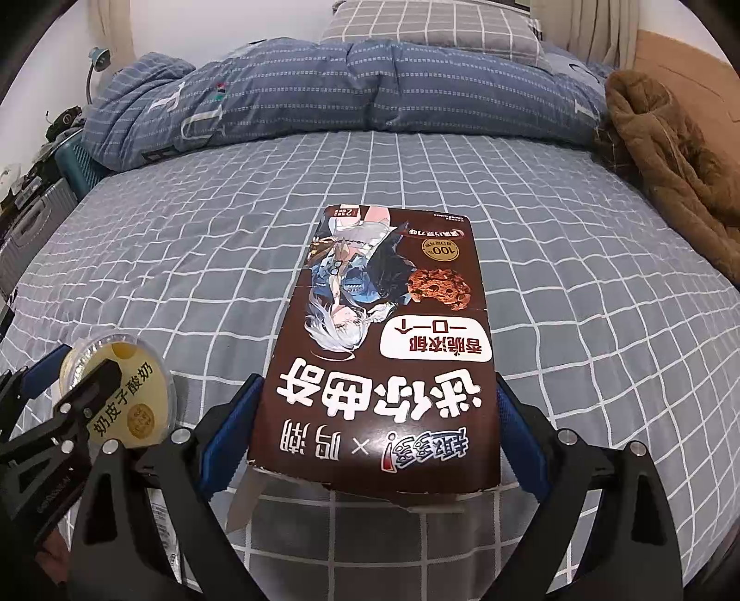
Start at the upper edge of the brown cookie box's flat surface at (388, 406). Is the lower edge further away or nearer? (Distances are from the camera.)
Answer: nearer
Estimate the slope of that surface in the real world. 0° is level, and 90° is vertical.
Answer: 4°
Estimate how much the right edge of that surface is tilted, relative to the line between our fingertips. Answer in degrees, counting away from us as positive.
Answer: -2
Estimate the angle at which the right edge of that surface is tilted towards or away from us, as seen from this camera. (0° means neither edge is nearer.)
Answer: 0°
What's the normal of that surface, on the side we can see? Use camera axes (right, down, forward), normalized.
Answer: x=-0.05, y=-0.61, z=-0.79
